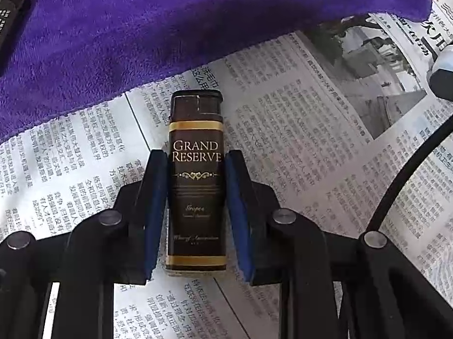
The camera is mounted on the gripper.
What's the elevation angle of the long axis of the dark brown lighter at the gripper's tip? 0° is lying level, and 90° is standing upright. 4 degrees
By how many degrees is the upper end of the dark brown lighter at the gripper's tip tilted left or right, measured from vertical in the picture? 0 degrees
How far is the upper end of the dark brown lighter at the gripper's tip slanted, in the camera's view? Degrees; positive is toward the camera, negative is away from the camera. -9
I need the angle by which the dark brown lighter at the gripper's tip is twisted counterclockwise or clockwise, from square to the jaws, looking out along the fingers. 0 degrees
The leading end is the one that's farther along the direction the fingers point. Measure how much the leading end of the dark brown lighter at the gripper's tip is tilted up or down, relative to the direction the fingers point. 48 degrees up
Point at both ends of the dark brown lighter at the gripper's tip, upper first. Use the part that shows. [197, 89] and [196, 273]
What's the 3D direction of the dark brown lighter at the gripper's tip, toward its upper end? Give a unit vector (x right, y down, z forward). [-0.03, -0.98, 0.18]
